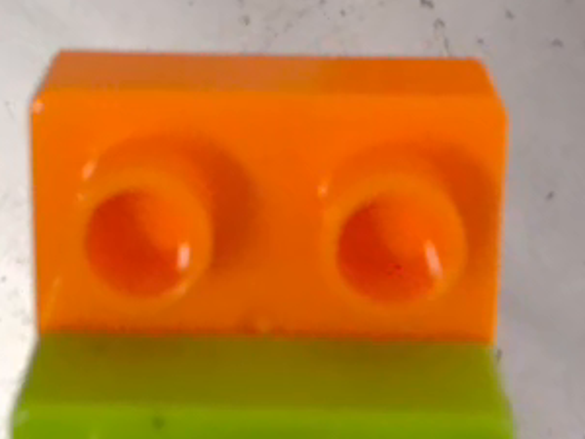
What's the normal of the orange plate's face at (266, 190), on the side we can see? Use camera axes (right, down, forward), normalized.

(0.00, 0.17, -0.99)

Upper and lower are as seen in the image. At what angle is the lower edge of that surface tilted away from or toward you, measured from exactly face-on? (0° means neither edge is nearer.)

away by 9 deg

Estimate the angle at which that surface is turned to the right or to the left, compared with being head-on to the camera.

left by 1 deg

